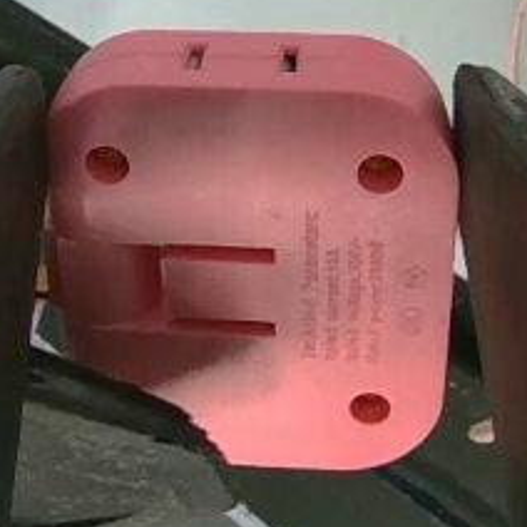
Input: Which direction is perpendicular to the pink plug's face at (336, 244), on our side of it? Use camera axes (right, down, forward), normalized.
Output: (-0.05, 0.58, -0.81)
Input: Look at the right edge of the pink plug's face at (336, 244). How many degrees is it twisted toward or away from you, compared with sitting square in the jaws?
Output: 3° toward
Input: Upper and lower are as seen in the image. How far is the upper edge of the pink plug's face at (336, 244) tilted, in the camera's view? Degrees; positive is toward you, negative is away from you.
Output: 35
